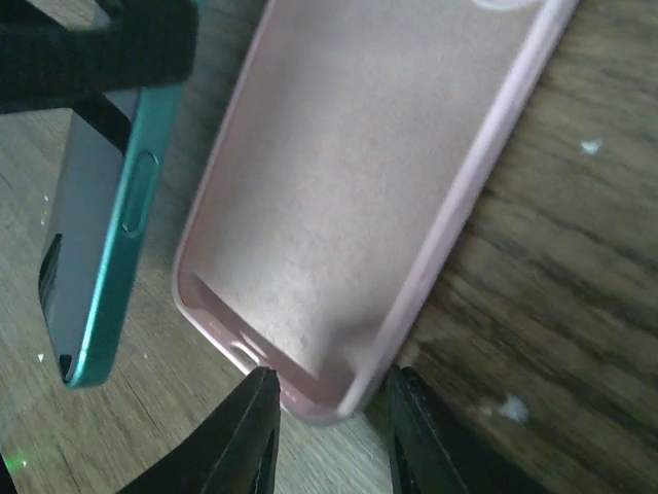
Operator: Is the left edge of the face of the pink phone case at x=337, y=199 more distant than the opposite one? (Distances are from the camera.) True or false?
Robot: true
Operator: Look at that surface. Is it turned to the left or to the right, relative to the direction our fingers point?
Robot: to the left
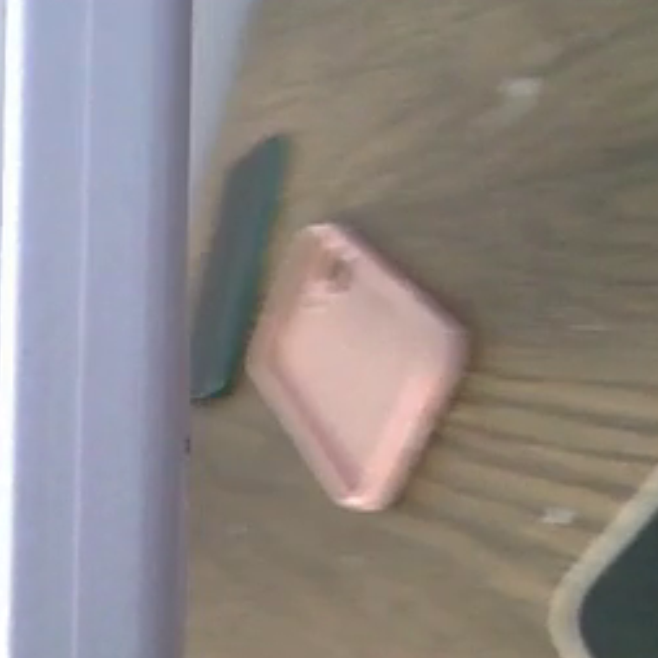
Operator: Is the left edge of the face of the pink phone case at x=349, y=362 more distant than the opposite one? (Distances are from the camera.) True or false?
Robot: true
